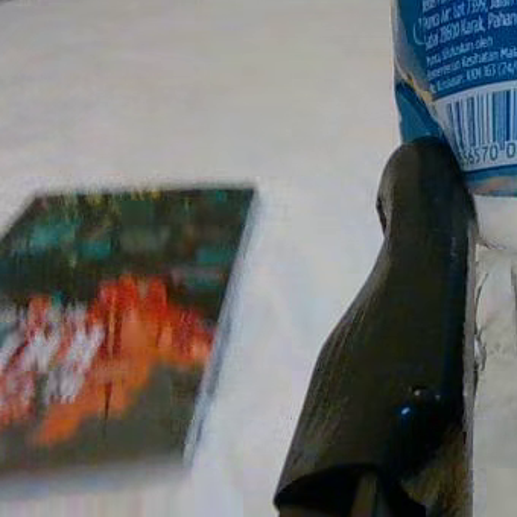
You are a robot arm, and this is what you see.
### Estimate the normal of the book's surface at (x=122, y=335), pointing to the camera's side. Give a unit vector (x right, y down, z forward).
[-0.16, -0.76, -0.63]

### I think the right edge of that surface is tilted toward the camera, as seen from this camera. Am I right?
Yes.

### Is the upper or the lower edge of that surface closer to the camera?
The lower edge.

